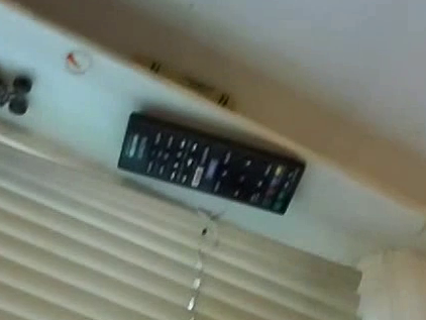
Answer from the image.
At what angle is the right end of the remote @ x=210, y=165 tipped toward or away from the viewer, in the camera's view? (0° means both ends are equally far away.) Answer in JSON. {"direction": "away", "degrees": 6}
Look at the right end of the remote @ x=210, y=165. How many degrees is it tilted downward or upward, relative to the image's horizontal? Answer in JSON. {"direction": "down", "degrees": 16}
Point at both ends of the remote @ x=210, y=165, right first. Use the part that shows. x=298, y=190 and x=124, y=141
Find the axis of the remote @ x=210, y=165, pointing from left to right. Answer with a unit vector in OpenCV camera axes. x=0.96, y=0.27, z=0.10
